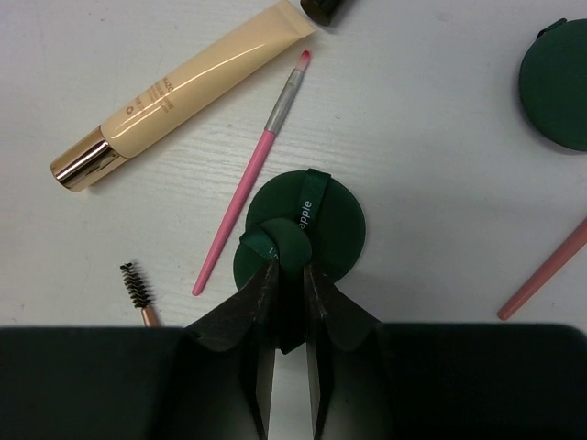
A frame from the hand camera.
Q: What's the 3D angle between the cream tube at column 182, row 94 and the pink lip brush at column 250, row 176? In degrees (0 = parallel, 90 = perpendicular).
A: 29°
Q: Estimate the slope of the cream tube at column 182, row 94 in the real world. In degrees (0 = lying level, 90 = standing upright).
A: 3°
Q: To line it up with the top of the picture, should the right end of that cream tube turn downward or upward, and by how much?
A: turn it 37° down
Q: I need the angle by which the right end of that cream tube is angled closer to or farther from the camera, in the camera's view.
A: 6° closer
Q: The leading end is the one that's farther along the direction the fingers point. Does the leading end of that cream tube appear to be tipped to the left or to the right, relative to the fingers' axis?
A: right
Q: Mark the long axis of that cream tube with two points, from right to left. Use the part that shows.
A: column 301, row 7 and column 61, row 185
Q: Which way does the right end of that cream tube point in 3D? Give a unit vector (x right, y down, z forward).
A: (0.82, -0.57, -0.05)
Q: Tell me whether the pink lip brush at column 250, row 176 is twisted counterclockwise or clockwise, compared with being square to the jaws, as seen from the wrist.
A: CW
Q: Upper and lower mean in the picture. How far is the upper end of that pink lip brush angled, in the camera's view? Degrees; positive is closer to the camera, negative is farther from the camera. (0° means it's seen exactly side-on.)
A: 2
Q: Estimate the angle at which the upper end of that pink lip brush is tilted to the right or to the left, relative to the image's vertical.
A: 25° right
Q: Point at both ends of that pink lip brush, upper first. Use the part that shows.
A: column 308, row 52 and column 194, row 295
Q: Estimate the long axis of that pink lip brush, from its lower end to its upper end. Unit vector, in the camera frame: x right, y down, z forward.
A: (0.43, -0.90, -0.09)
